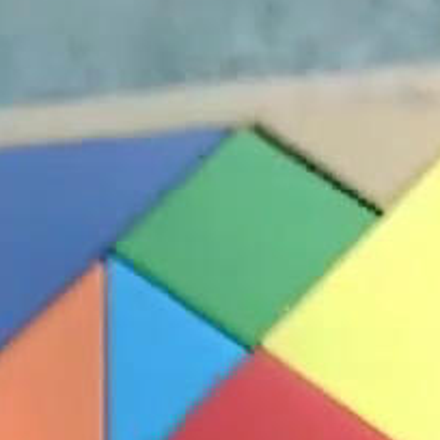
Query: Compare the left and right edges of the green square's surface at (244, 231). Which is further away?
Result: the left edge
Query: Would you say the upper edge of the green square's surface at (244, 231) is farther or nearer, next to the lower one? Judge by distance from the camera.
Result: farther
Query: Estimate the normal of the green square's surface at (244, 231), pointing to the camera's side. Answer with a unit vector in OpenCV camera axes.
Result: (-0.32, -0.54, -0.78)
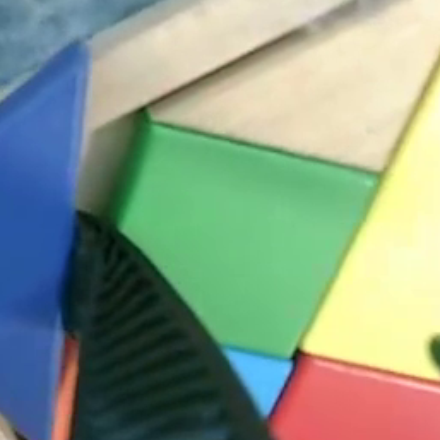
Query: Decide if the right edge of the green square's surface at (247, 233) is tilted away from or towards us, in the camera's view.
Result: away from us
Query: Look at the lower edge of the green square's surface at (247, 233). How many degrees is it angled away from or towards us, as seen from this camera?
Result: away from us by 32°
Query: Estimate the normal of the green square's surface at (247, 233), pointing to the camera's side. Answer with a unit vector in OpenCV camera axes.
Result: (0.21, 0.50, -0.84)
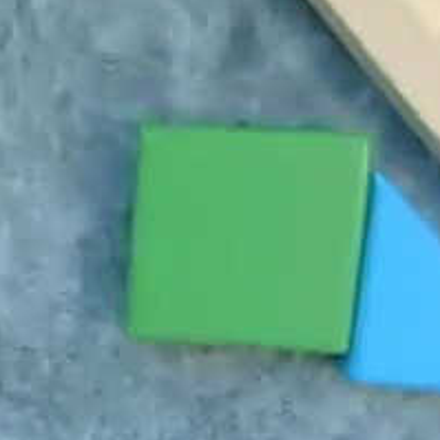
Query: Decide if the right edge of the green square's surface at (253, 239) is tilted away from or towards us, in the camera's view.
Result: away from us
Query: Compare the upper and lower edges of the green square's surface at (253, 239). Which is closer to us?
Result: the upper edge
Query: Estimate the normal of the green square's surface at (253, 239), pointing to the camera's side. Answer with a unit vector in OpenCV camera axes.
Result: (0.12, 0.14, -0.98)
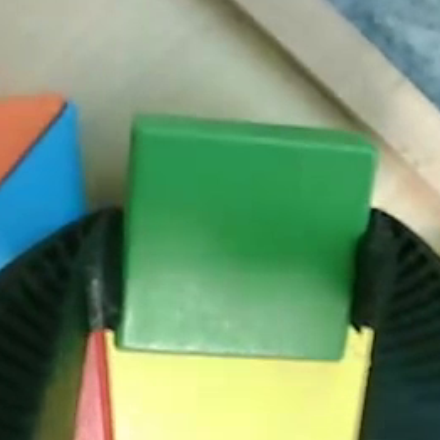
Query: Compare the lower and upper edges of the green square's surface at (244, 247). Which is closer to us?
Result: the upper edge
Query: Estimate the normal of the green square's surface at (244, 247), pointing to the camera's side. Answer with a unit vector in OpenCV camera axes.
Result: (0.06, 0.34, -0.94)
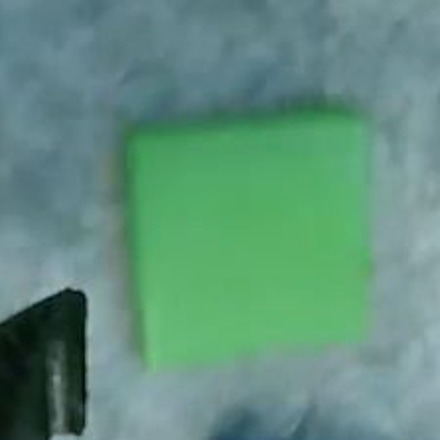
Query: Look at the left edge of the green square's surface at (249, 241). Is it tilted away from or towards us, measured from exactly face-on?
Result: towards us
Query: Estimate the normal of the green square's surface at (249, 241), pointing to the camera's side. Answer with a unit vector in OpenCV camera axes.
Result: (0.30, 0.31, -0.90)
